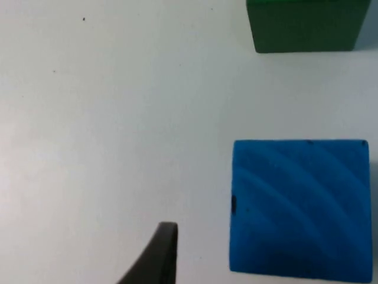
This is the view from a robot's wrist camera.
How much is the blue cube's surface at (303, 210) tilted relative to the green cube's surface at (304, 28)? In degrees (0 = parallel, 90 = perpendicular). 89 degrees
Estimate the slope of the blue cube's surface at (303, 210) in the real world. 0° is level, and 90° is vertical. 1 degree
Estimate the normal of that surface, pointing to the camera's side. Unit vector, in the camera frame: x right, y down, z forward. [-0.29, -0.22, -0.93]
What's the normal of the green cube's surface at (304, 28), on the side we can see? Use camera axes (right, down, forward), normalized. [-0.11, 0.98, -0.18]
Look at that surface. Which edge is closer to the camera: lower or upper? Upper
